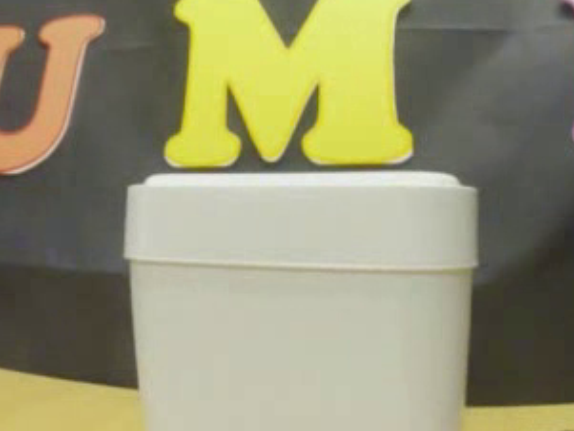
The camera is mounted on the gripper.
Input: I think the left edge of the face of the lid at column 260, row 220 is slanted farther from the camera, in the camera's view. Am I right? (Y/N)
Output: Y
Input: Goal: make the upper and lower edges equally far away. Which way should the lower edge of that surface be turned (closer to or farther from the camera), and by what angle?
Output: turn it 1 deg closer to the camera
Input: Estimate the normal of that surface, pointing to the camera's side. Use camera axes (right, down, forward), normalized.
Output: [-0.31, 0.00, -0.95]
